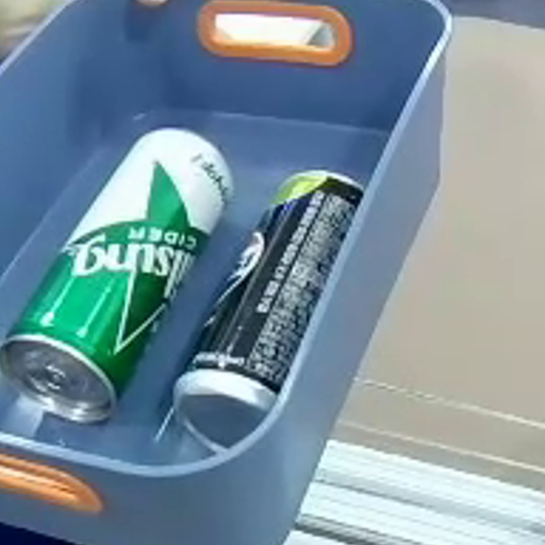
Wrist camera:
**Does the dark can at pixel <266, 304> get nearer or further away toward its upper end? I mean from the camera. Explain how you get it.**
Ends: upper <332, 170>; lower <204, 439>
Axis, lower to upper (right, down, forward): [0.34, -0.72, 0.60]
Result: Further away.

